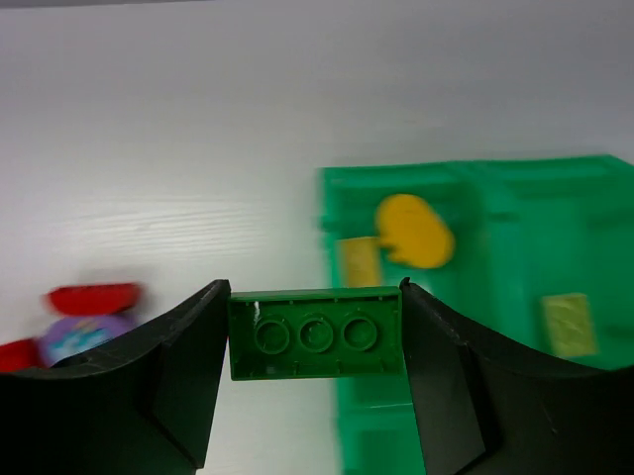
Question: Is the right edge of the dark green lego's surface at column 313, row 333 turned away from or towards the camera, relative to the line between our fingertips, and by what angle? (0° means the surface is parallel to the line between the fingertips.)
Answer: 0 degrees.

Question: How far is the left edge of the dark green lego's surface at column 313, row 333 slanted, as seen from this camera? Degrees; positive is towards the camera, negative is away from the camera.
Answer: -1

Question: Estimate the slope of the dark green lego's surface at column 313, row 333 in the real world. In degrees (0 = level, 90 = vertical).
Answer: 8 degrees.

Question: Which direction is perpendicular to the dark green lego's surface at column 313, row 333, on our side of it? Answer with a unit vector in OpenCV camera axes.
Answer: x=0.00, y=0.01, z=-1.00

